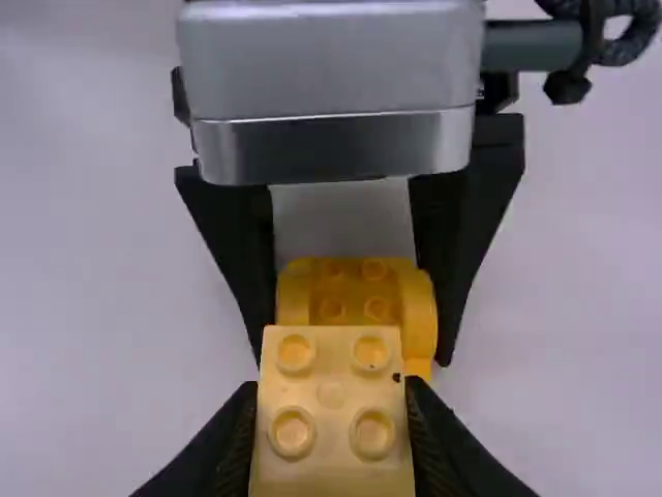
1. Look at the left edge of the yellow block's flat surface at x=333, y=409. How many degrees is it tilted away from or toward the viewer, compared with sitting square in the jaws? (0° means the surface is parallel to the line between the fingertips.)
toward by 2 degrees
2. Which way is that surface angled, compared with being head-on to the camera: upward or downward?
up
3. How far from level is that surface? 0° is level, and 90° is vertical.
2 degrees
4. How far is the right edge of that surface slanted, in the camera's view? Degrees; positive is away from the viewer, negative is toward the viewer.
1
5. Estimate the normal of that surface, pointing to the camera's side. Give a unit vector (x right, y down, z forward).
x=0.02, y=-0.50, z=-0.86
